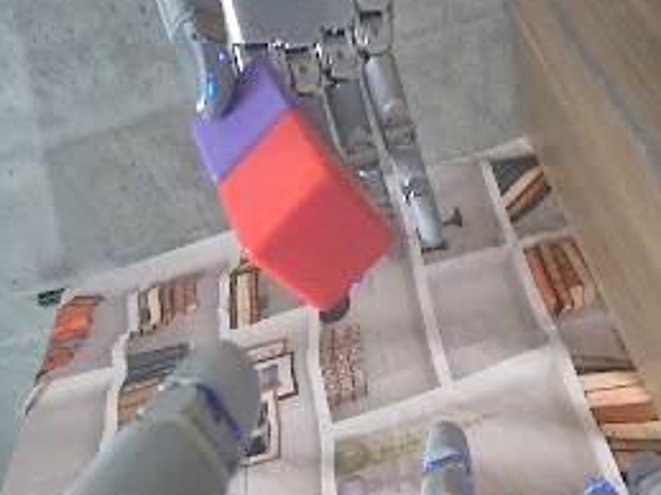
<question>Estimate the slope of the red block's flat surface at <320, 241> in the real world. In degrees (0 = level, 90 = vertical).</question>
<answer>78°.</answer>
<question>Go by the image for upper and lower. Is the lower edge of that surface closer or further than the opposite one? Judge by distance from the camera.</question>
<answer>Further.</answer>
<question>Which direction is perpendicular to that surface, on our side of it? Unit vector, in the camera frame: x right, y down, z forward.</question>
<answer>(0.19, 0.45, -0.87)</answer>
